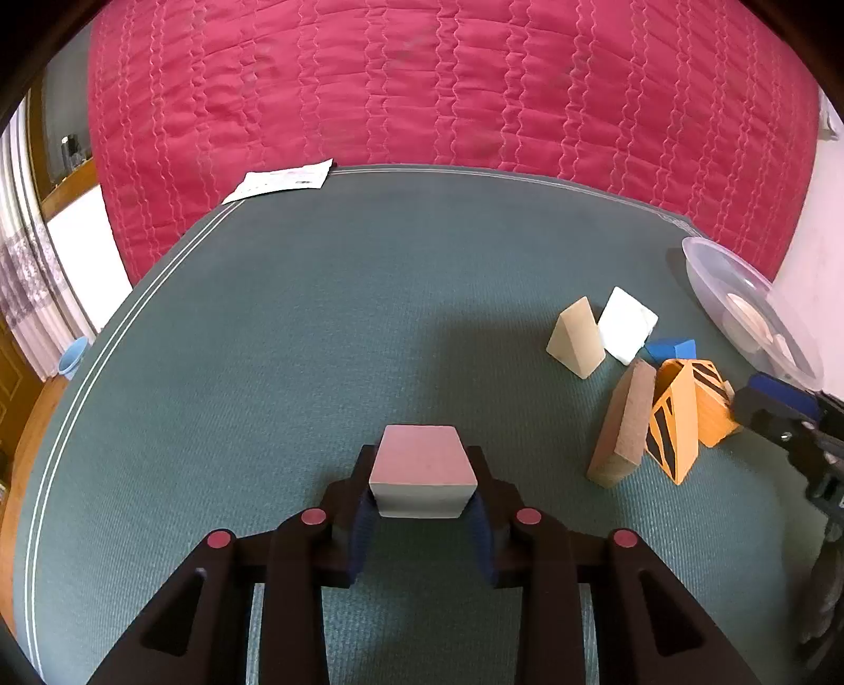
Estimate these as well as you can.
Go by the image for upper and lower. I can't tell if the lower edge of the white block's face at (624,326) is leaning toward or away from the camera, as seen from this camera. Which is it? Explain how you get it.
Normal (right, down, forward): (-0.78, 0.43, -0.46)
Result: away
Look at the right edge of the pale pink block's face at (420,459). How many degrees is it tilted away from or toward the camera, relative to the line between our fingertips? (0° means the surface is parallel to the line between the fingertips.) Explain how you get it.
Normal (right, down, forward): (0.01, -0.98, -0.21)
Line between the fingertips: (1.00, 0.01, 0.00)
Result: 0°
